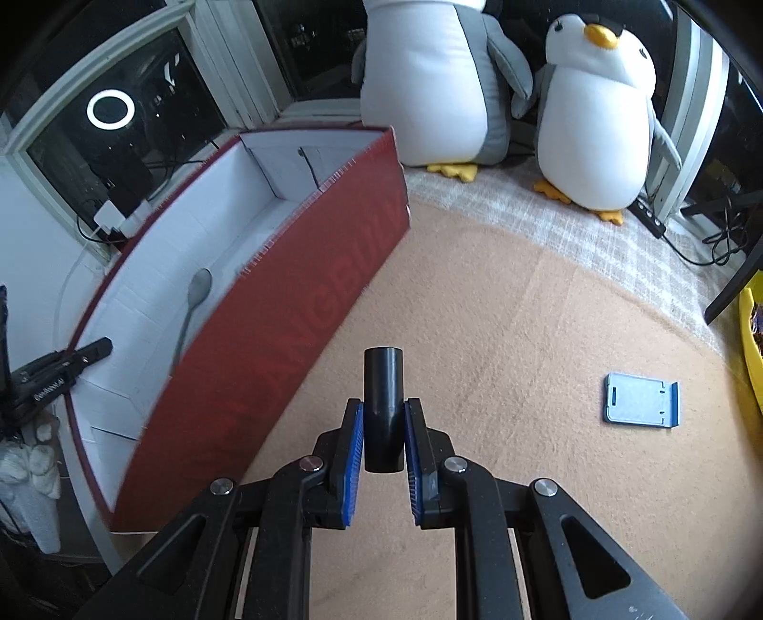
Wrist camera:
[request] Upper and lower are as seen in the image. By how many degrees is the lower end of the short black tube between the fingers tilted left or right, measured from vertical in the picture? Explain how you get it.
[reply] Ends: lower column 385, row 473; upper column 383, row 346
Result: right by 1 degree
